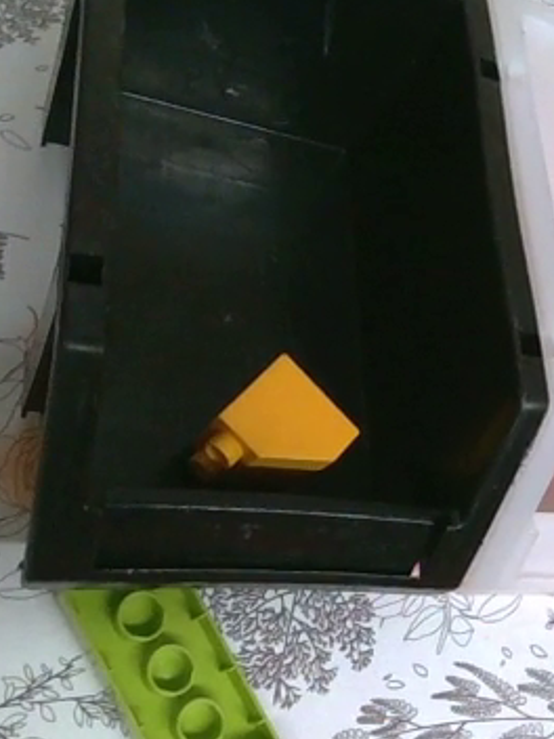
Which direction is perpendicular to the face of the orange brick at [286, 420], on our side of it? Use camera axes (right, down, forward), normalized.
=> [0.37, -0.35, -0.86]
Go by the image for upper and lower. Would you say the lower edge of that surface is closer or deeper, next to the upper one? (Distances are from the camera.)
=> closer
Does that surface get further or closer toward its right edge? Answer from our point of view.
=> further
